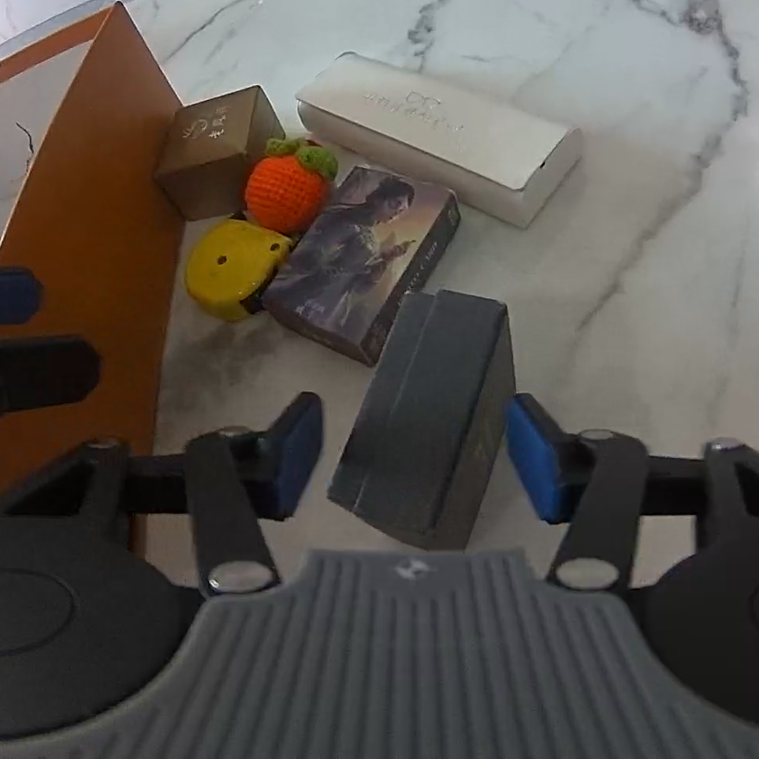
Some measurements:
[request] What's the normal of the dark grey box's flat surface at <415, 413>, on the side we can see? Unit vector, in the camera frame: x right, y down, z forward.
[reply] [-0.26, -0.36, -0.90]
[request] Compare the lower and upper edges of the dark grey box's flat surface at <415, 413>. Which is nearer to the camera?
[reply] the lower edge
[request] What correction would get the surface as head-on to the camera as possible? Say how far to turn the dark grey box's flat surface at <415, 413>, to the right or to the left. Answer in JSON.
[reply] {"turn": "right", "degrees": 13}
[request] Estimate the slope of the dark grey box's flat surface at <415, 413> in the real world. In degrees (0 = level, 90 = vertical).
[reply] 2 degrees
